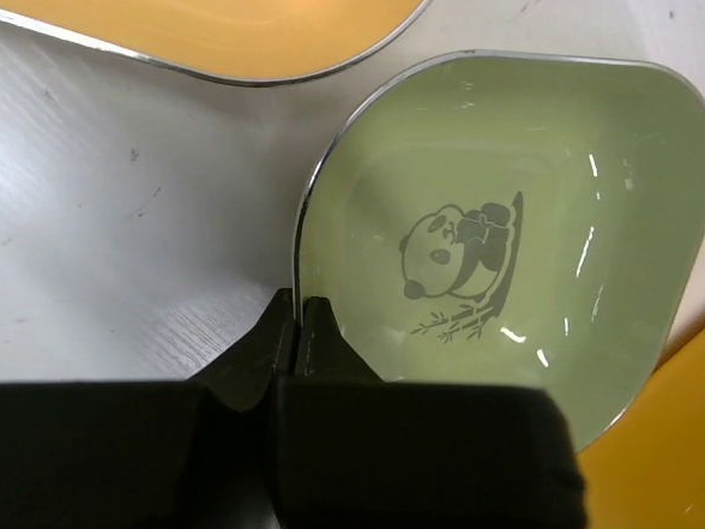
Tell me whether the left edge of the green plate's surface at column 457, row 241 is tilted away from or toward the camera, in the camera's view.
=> Toward.
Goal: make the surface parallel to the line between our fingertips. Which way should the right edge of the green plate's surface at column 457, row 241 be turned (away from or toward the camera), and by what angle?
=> Turn it 16° toward the camera.
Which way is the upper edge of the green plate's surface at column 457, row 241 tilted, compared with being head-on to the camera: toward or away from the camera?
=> Toward.
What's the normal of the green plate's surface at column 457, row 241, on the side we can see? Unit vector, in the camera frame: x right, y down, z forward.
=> [0.33, 0.40, -0.86]
